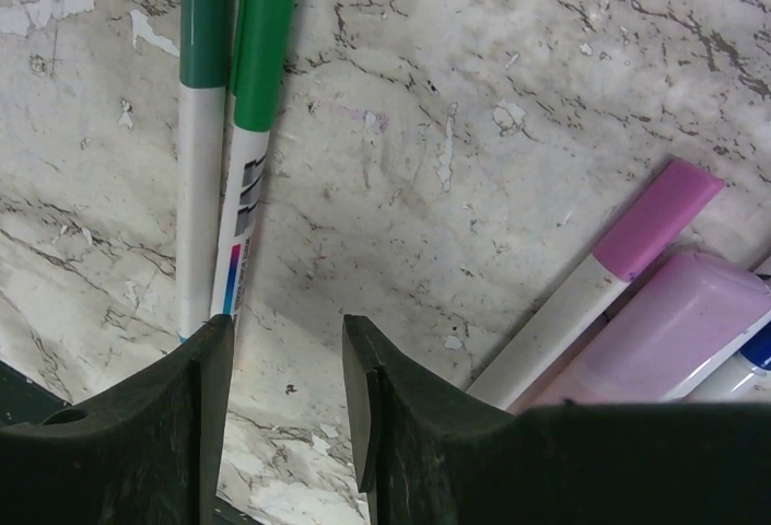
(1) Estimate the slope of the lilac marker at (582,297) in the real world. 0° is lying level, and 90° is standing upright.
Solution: 0°.
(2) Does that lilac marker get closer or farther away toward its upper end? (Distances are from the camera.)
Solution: Closer.
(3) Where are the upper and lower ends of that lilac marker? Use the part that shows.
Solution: (702,169) and (481,405)
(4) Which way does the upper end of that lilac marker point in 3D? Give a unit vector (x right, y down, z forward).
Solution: (0.45, -0.76, -0.48)
